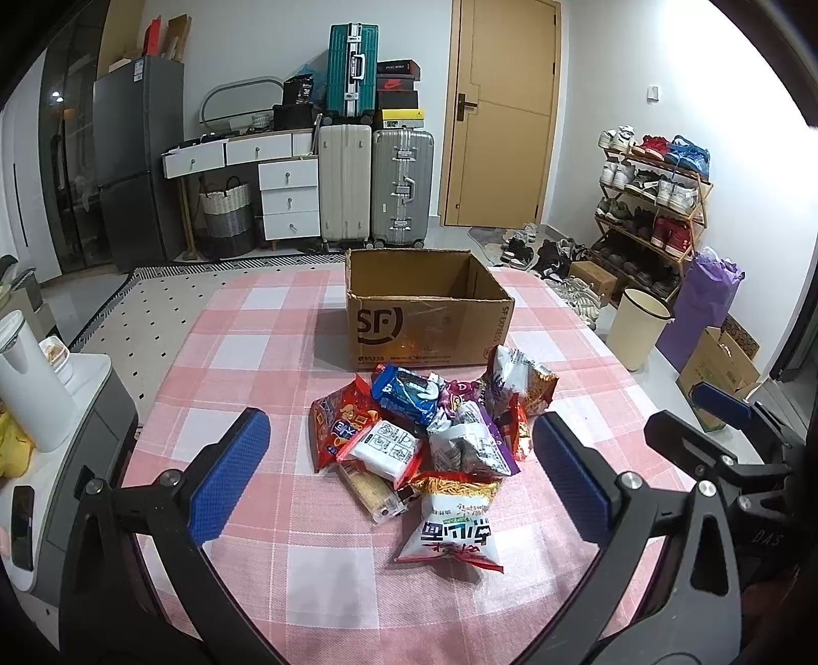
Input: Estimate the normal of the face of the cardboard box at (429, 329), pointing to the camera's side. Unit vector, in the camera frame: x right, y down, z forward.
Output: x=0.13, y=0.61, z=-0.78
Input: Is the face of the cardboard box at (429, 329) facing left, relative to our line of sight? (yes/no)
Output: No
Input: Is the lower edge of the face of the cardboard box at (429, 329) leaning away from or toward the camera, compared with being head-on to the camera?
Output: Away
